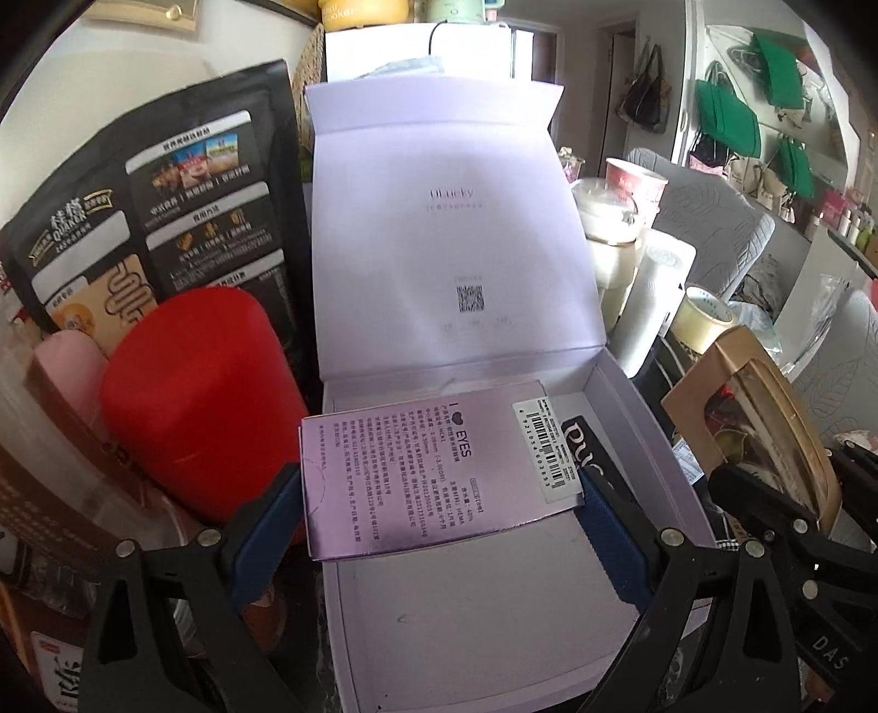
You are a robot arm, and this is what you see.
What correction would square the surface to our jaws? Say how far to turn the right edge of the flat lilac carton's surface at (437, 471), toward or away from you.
0°
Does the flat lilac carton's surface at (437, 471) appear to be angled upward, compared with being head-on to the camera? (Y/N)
Y
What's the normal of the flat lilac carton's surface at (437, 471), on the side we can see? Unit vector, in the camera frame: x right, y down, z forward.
[0.03, -0.56, -0.83]
